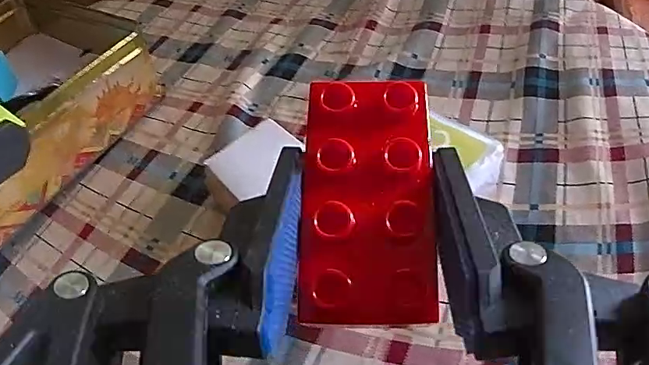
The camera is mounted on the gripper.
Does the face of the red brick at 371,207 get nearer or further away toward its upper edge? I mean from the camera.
Further away.
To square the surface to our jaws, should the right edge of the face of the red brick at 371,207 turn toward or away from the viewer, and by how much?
Turn it away from the viewer by 1°.
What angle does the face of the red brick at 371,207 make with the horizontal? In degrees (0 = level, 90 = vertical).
26°.
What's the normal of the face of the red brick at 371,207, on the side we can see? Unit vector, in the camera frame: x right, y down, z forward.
(-0.09, -0.28, -0.96)
